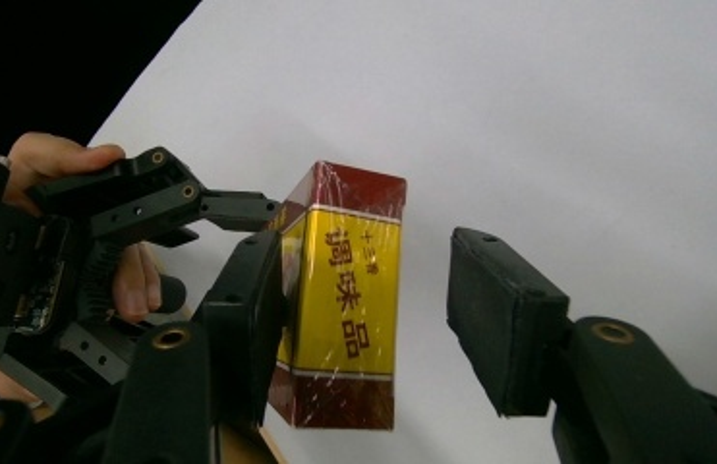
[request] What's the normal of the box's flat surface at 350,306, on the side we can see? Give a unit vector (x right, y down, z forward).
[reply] (0.29, -0.13, -0.95)
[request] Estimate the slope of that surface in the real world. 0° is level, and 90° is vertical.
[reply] 41°.
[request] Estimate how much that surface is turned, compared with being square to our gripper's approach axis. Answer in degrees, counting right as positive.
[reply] 14
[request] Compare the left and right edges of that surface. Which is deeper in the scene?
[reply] The right edge.
